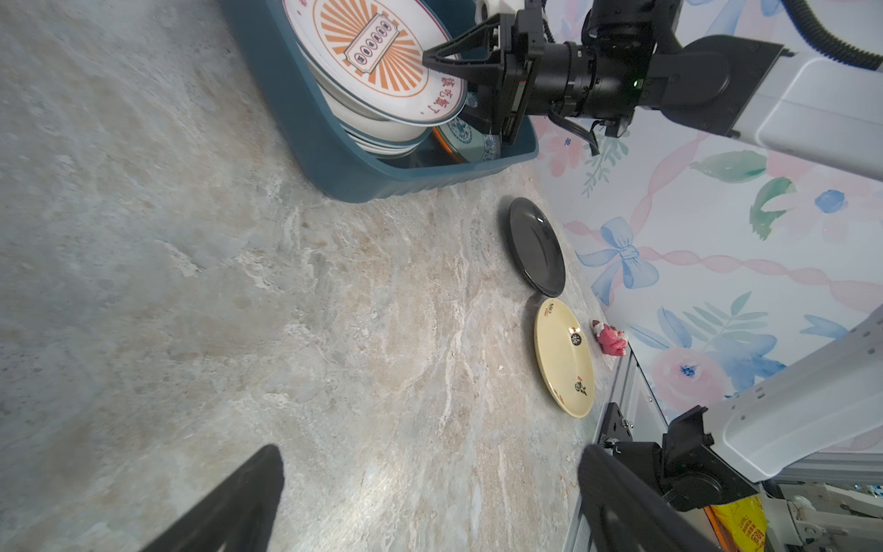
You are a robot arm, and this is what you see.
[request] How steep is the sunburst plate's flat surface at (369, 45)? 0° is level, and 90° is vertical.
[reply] 8°
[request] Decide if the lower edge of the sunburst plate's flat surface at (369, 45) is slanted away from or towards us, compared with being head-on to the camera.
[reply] towards us
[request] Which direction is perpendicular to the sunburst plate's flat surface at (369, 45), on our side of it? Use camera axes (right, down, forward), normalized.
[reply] x=0.58, y=-0.36, z=-0.73
